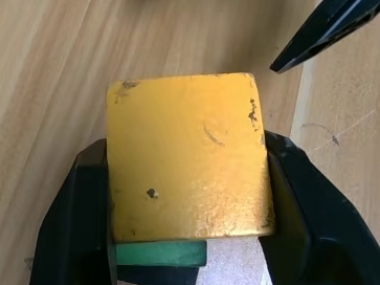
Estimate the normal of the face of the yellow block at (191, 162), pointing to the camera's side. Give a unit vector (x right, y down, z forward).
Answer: x=0.04, y=-0.30, z=-0.95
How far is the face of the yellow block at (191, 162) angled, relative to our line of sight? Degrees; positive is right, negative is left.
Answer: 3
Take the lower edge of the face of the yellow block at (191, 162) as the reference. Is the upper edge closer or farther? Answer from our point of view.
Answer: Farther.
